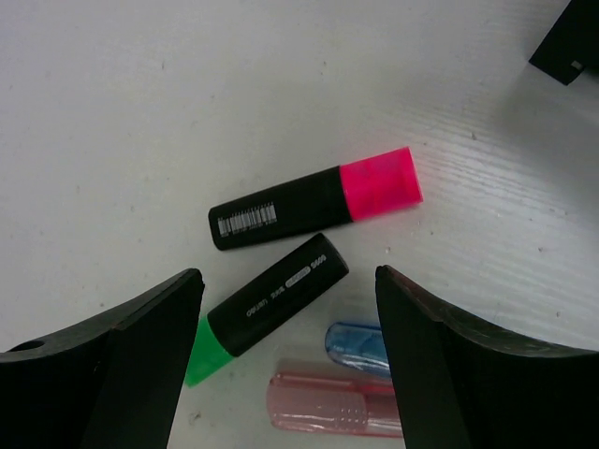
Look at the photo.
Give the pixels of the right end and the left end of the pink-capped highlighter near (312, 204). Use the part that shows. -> (416, 173) and (211, 233)
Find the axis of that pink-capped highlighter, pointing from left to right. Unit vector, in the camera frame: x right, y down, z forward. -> x=0.91, y=-0.25, z=-0.32
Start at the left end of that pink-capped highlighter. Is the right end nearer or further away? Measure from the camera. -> Nearer
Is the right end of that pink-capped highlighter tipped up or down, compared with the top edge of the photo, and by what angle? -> 16° up
